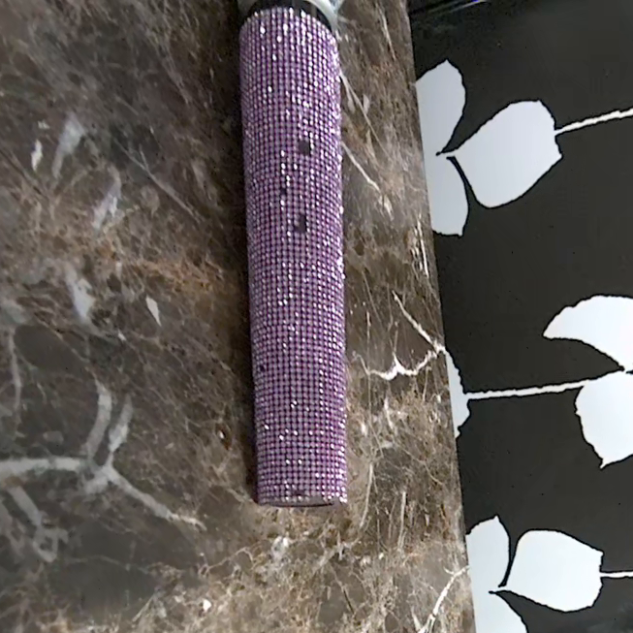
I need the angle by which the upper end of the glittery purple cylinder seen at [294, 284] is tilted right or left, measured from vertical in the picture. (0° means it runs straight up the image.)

left by 1°

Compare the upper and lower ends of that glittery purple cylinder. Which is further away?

upper

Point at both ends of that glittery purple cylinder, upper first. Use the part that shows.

[288, 6] and [298, 505]

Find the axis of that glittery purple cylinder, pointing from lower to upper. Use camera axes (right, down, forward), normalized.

[0.01, -0.94, 0.33]

